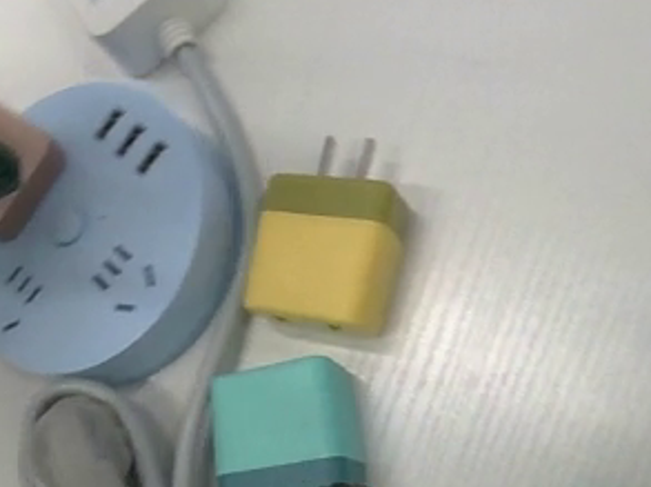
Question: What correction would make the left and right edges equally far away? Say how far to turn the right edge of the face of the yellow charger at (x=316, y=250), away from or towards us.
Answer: turn it away from us by 20 degrees

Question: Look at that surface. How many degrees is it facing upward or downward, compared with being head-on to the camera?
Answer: up by 17 degrees

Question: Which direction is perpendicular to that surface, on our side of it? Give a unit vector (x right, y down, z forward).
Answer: x=-0.31, y=-0.29, z=-0.90

